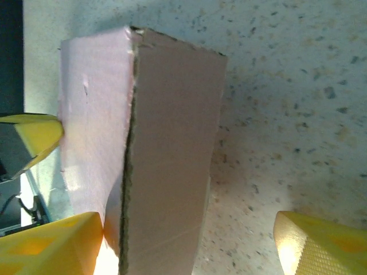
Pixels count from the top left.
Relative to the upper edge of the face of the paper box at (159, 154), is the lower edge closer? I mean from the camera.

nope

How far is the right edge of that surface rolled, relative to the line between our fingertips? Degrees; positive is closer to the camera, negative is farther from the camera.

-37

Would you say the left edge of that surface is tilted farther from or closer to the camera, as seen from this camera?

closer to the camera

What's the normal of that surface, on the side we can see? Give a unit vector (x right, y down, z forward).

(0.60, 0.28, -0.75)

